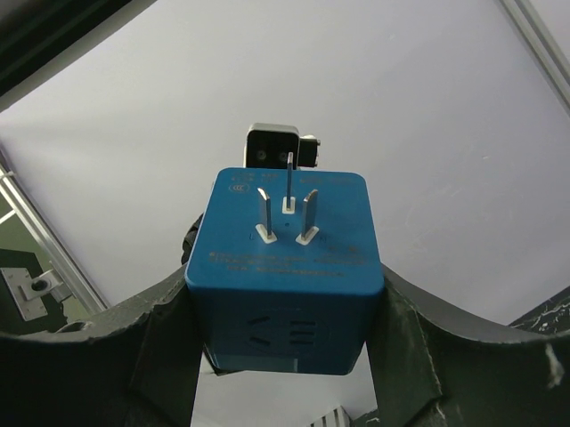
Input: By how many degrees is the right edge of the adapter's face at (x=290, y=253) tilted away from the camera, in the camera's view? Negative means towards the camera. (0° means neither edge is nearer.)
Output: 0
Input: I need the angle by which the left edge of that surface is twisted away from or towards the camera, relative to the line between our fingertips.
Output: 0°.
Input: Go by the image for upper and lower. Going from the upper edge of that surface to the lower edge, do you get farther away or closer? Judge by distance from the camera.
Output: Closer.
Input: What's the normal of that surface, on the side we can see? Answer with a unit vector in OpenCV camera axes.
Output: (-0.02, -0.72, -0.70)
